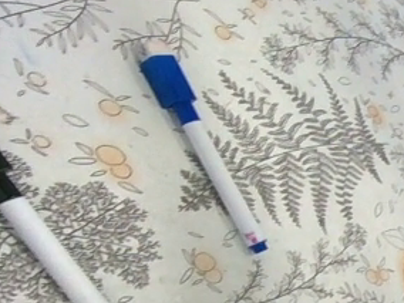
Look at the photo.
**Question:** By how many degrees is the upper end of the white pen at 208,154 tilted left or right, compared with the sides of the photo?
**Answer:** 29° left

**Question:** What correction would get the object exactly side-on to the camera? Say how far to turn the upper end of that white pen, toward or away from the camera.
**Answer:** turn it 10° toward the camera

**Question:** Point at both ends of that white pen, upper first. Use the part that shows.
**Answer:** 146,42 and 262,251

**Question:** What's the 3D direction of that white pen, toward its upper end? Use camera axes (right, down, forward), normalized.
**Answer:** x=-0.40, y=-0.90, z=0.17

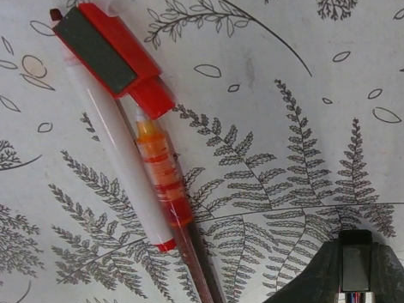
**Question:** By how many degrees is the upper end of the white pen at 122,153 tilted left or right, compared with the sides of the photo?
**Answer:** 26° left

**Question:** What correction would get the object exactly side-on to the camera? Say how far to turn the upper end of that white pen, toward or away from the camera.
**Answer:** turn it 13° away from the camera

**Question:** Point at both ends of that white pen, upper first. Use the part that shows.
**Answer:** 65,38 and 169,250

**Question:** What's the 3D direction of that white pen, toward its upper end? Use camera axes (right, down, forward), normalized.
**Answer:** x=-0.30, y=-0.92, z=-0.26

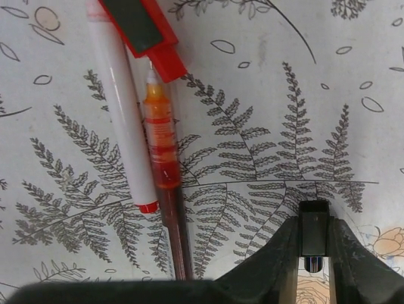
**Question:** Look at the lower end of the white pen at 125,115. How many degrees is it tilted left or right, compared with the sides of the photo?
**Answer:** 13° right

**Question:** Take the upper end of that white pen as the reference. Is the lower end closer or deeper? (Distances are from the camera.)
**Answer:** deeper

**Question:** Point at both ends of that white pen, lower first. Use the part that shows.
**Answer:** 148,213 and 98,0

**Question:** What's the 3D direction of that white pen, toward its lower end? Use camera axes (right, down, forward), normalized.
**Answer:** x=0.12, y=0.95, z=0.29

